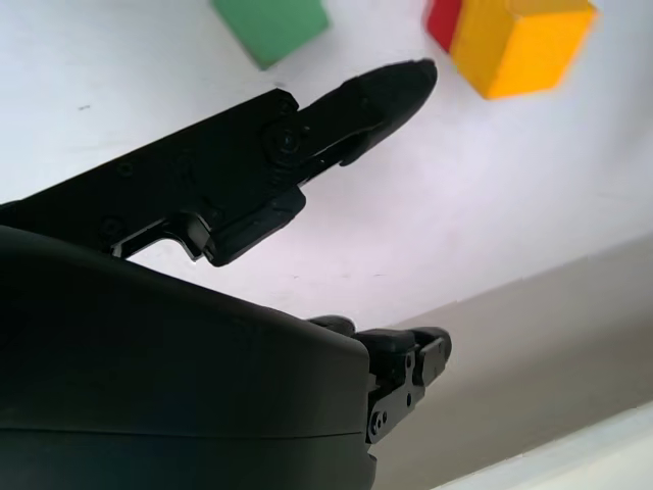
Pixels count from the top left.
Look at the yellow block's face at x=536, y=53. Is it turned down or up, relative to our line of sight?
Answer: Down.
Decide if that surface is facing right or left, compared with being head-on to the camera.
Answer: Right.
